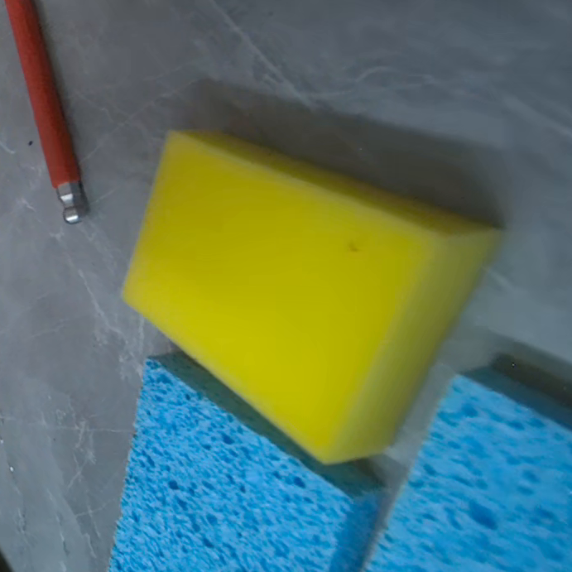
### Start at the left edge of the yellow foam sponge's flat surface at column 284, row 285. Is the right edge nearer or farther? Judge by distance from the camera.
nearer

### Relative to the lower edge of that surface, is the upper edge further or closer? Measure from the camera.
closer

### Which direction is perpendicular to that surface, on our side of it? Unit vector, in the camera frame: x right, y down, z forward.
(-0.57, 0.12, -0.82)

